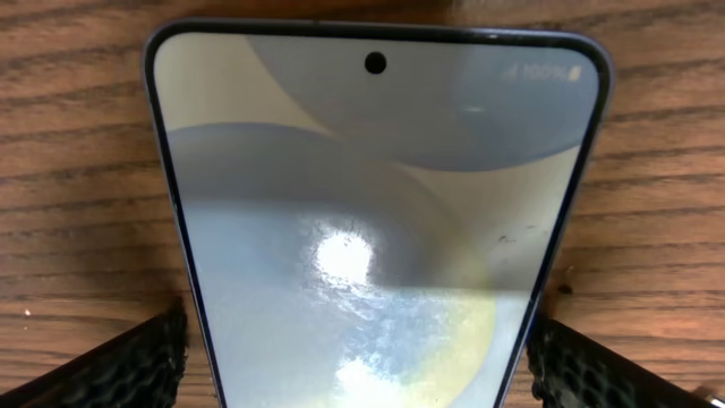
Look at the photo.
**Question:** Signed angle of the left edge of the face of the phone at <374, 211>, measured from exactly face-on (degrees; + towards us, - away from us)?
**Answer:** 2

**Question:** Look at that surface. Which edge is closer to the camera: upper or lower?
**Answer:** upper

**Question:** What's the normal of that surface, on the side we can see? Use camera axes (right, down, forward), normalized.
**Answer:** [0.00, 0.46, -0.89]

